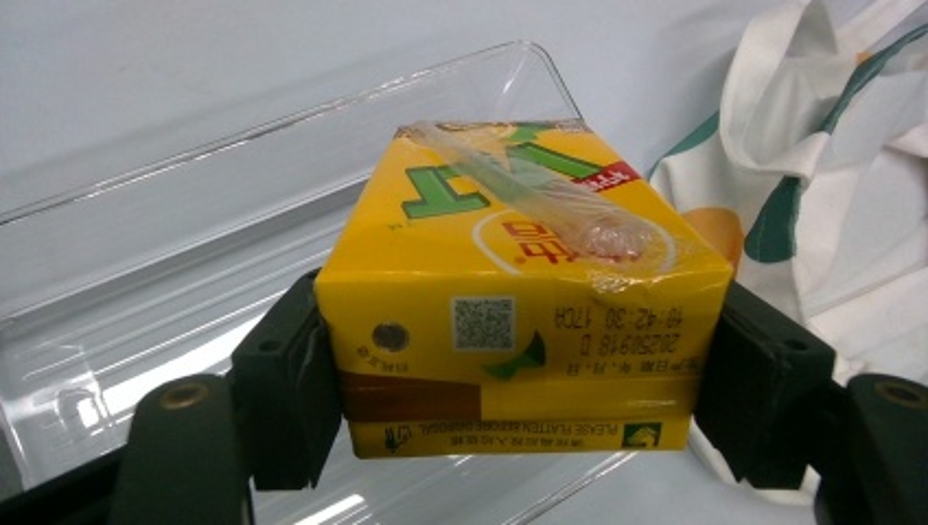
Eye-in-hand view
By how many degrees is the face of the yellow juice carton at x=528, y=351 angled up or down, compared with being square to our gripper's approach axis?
Down by 7°
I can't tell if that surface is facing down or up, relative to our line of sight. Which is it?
Down
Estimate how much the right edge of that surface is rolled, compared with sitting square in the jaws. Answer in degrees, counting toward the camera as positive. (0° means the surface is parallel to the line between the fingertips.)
1
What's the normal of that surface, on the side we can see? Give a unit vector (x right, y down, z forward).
(-0.02, 0.42, -0.91)
